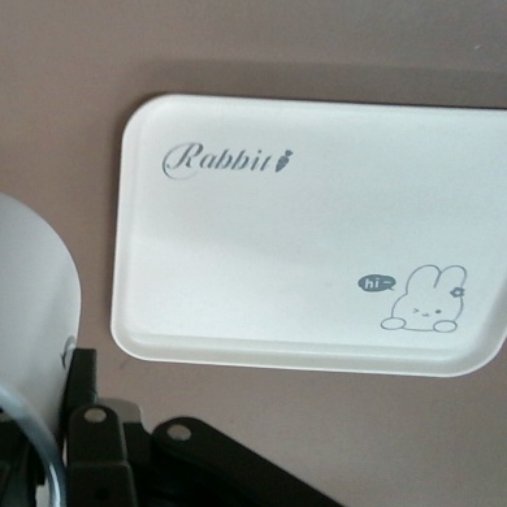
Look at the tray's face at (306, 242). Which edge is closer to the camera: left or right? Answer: Left.
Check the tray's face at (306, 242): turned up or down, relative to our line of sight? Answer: Down.
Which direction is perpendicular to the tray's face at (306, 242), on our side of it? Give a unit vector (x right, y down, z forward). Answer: x=0.22, y=0.52, z=-0.83
